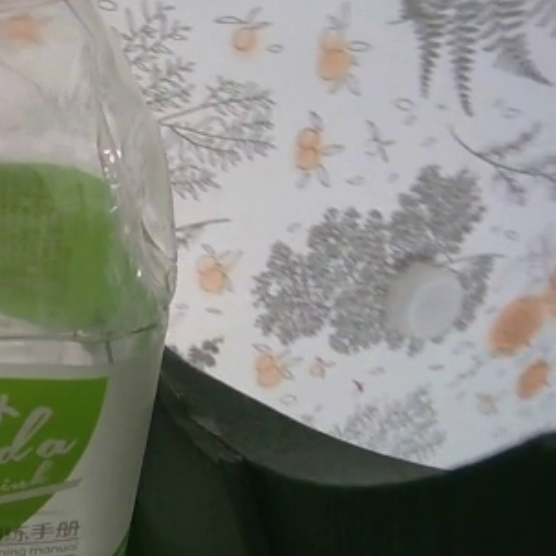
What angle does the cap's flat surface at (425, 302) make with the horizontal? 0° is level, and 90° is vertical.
0 deg
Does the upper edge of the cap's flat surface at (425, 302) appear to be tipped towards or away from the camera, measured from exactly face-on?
towards
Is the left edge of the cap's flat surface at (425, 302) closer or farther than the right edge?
closer
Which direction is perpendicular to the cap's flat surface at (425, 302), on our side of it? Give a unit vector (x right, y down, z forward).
[0.61, 0.33, -0.72]
